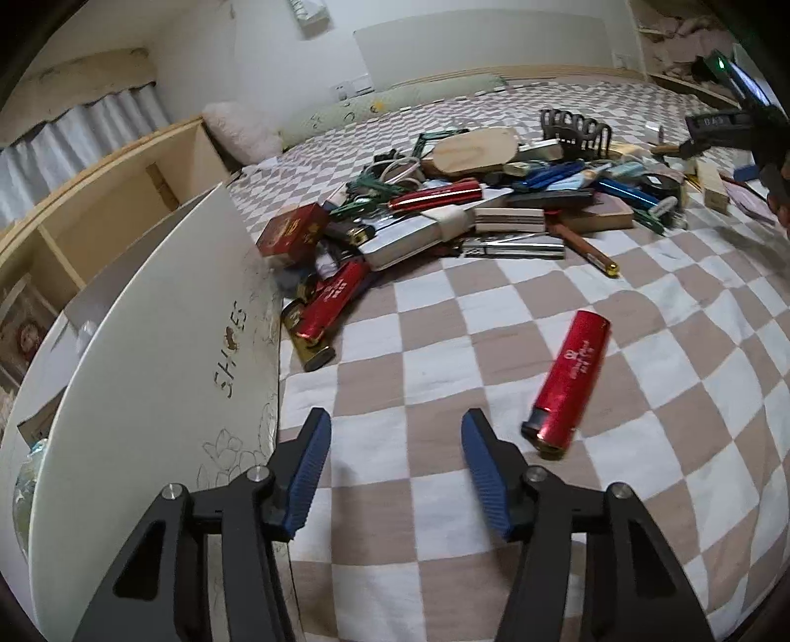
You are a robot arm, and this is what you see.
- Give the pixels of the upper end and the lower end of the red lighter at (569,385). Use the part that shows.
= (594,313) and (536,454)
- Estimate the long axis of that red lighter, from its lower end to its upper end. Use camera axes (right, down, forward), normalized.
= [0.60, -0.69, 0.41]
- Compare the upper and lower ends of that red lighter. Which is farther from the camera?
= the upper end
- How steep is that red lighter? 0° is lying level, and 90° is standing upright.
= 2°
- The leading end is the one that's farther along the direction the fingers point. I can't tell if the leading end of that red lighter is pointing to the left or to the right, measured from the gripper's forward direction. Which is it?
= to the right
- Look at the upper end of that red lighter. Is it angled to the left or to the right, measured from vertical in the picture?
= to the right
